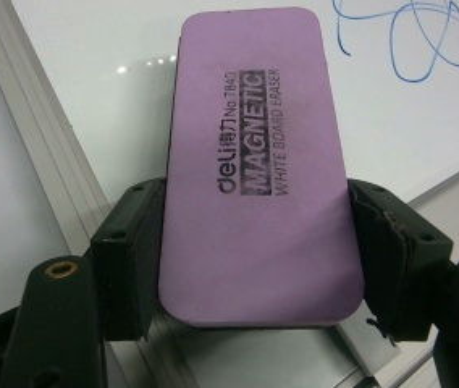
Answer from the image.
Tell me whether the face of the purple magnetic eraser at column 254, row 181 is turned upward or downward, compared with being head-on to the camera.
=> up
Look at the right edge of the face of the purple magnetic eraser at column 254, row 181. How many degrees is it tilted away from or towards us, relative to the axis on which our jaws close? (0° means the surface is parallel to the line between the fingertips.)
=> towards by 2°
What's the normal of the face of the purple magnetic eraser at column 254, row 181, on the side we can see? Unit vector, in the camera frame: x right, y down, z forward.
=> [-0.02, -0.38, -0.92]
